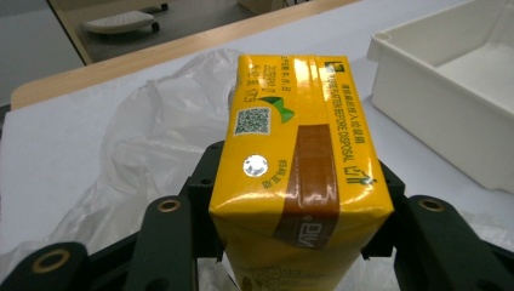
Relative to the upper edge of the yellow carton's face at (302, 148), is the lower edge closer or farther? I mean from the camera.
closer
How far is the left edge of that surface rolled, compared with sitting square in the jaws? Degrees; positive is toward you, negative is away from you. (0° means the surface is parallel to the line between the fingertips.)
-1
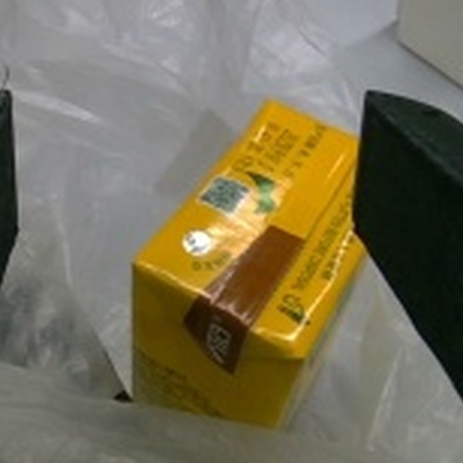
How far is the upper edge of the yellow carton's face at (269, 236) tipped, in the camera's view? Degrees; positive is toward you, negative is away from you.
-34
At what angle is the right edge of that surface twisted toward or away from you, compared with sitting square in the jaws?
0°
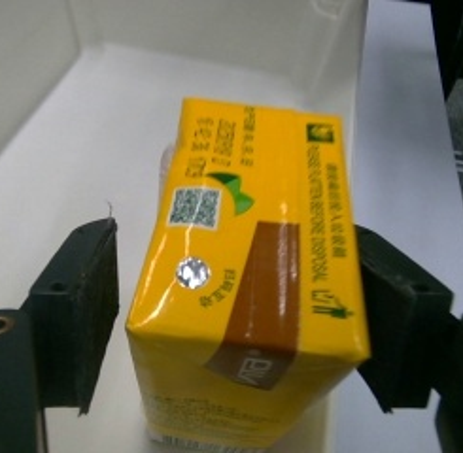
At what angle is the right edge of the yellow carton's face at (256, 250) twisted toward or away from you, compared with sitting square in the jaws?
3° away
